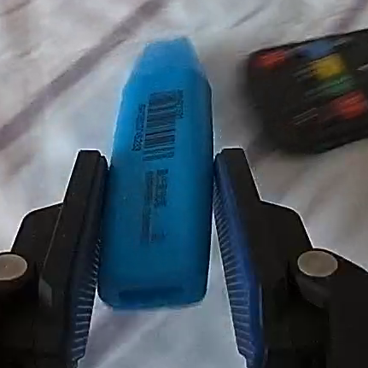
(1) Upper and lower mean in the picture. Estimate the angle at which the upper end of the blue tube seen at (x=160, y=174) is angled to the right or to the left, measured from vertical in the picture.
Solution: To the right by 3 degrees
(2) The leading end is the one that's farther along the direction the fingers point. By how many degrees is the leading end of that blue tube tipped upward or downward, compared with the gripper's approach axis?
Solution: Upward by 21 degrees
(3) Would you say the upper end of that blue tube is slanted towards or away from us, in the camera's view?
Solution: Away from us
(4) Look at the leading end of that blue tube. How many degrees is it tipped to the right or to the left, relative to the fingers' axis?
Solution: To the right by 4 degrees
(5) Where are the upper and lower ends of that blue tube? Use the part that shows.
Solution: (x=168, y=37) and (x=152, y=310)
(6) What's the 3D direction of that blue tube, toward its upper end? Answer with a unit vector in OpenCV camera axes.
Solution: [0.01, -0.80, 0.60]
